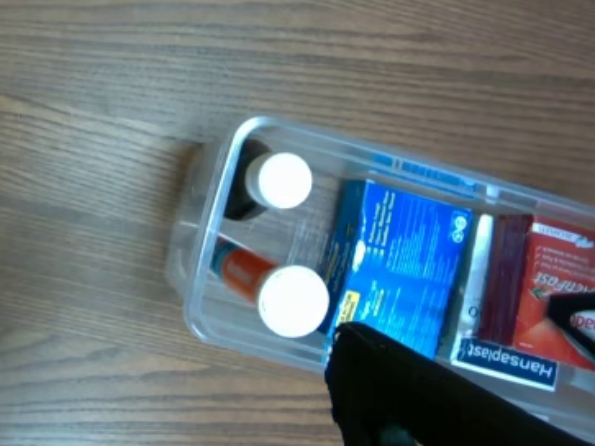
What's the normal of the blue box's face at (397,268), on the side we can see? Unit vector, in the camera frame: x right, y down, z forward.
[0.46, 0.09, -0.88]

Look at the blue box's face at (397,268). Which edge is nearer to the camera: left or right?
Left

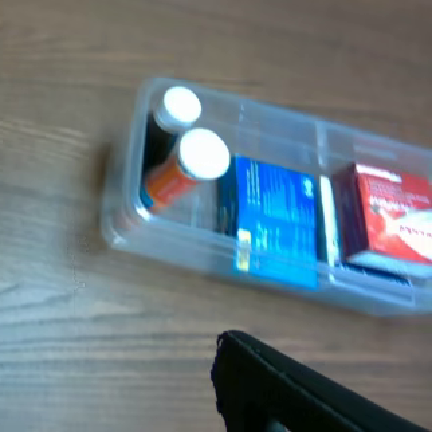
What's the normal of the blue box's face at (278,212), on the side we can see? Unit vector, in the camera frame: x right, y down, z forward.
[0.53, -0.32, -0.78]

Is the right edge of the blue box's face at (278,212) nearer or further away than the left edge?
Further away

